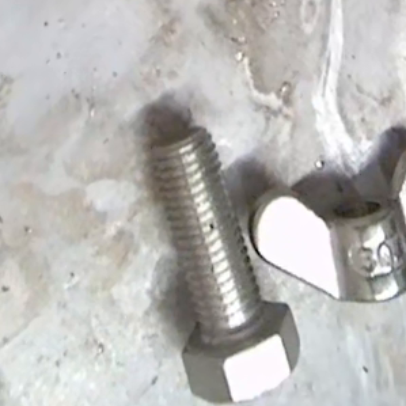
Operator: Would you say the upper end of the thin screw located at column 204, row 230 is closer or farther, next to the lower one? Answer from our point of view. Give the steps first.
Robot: Ends: upper column 174, row 134; lower column 238, row 334
Axis, lower to upper (right, down, forward): (-0.34, -0.90, -0.26)
Result: Closer
